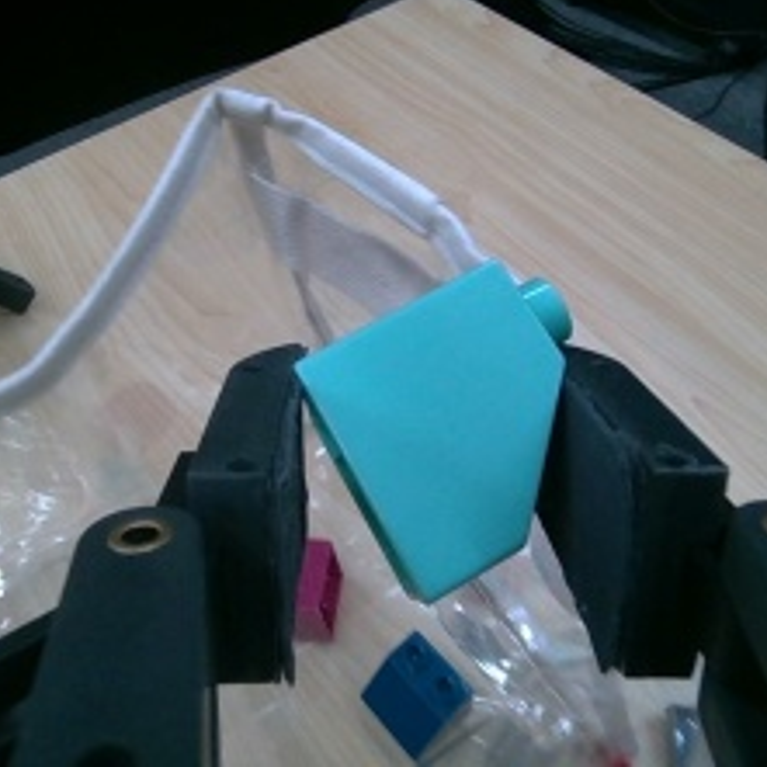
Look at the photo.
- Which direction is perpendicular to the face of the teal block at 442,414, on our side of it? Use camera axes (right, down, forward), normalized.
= [0.05, -0.22, -0.97]
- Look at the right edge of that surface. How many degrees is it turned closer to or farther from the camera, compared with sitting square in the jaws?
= 0 degrees
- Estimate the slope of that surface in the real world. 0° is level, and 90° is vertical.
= 24 degrees
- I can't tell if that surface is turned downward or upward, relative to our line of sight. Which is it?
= upward
